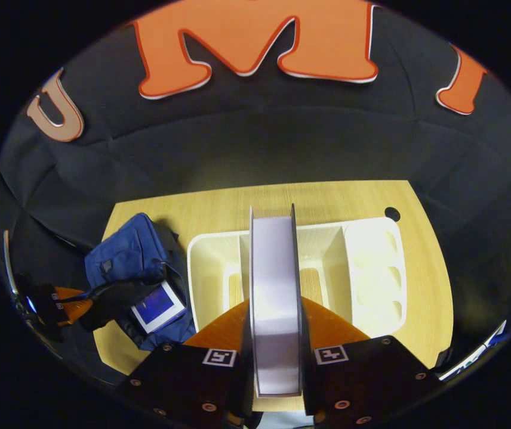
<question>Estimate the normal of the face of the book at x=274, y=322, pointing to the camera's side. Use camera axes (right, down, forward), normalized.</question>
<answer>(-0.08, -0.49, -0.87)</answer>
